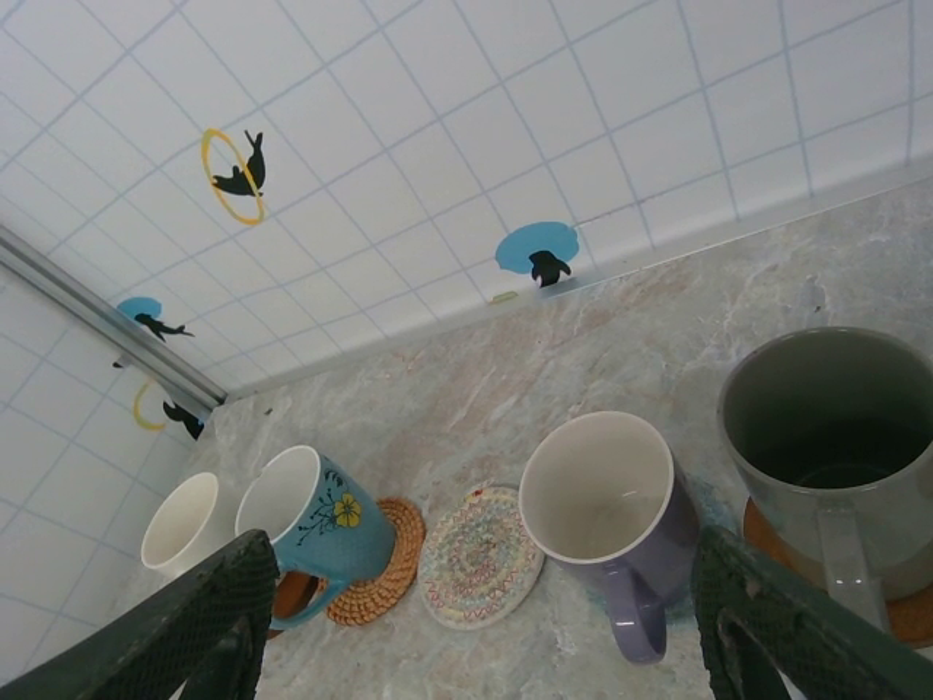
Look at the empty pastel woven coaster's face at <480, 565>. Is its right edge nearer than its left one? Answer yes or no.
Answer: yes
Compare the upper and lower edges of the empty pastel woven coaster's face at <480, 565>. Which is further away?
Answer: upper
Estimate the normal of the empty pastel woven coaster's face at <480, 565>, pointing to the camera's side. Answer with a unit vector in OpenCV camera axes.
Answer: [-0.54, -0.62, -0.57]
